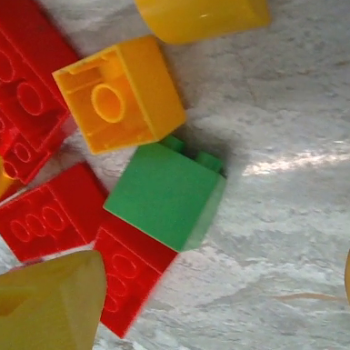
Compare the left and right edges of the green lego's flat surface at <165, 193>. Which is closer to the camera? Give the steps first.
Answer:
Normal (right, down, forward): (-0.31, 0.11, -0.94)
Result: Right
